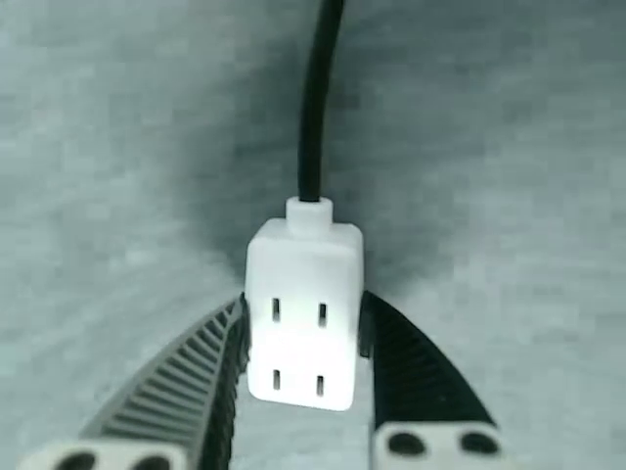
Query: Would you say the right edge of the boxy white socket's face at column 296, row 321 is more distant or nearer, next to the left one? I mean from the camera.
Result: nearer
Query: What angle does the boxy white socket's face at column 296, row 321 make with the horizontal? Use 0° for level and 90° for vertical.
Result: 4 deg
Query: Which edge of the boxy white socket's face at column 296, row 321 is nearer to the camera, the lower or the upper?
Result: upper
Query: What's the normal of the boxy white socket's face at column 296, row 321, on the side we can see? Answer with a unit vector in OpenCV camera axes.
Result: (-0.13, 0.27, -0.95)
